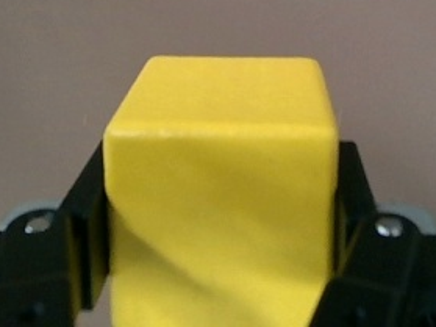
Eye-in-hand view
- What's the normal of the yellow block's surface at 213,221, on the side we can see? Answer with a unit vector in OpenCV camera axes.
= x=-0.05, y=0.45, z=-0.89
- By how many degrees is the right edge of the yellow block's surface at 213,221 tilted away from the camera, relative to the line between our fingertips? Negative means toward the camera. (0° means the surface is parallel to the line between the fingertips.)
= 1
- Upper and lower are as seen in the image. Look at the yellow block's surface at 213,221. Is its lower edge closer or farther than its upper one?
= Farther
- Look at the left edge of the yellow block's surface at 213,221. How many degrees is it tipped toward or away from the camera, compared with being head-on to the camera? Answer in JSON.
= {"direction": "away", "degrees": 4}
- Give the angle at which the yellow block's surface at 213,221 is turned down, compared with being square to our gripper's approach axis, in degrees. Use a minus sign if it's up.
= 1
